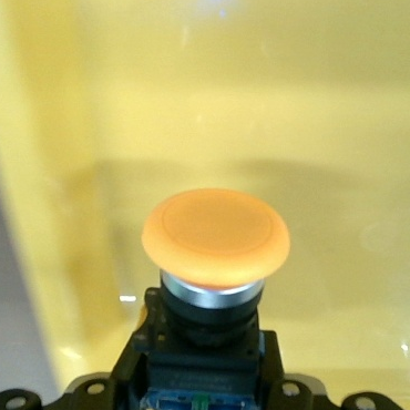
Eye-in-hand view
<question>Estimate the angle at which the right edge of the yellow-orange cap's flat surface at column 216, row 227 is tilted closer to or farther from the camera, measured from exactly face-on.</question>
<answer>farther by 3 deg</answer>
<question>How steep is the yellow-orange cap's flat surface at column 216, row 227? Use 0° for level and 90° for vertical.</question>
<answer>83 deg</answer>
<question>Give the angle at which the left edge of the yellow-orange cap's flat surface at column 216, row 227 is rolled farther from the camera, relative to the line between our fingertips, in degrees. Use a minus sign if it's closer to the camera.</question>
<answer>-4</answer>
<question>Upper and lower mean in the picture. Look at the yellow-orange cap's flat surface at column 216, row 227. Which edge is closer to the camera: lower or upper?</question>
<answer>lower</answer>
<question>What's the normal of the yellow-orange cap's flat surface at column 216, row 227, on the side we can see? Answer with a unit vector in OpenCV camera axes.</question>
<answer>[0.02, -0.79, -0.62]</answer>
